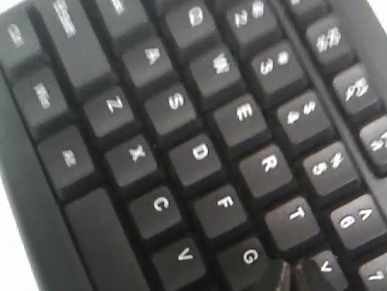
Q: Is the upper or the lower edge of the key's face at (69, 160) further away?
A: the upper edge
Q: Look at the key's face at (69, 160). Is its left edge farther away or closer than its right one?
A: farther away
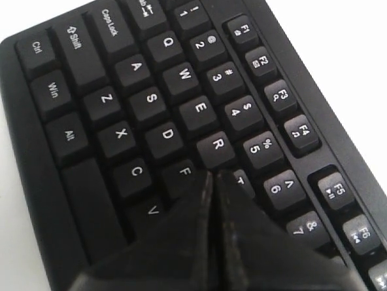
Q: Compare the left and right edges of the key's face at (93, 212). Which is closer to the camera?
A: the right edge
